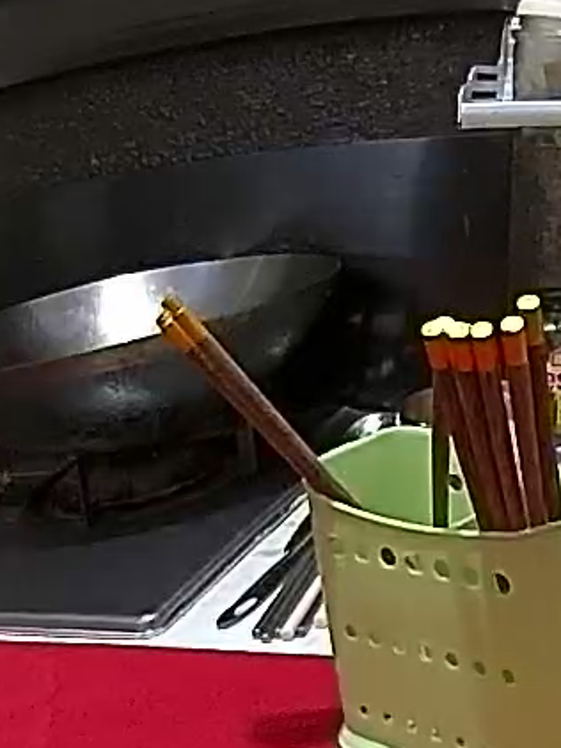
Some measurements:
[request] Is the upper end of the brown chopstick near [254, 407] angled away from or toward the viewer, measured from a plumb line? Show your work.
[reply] Ends: upper [160, 301]; lower [351, 513]
Axis, lower to upper (right, down, forward): [-0.62, -0.69, -0.38]
Up: [-0.11, -0.97, -0.23]
Result: Toward.
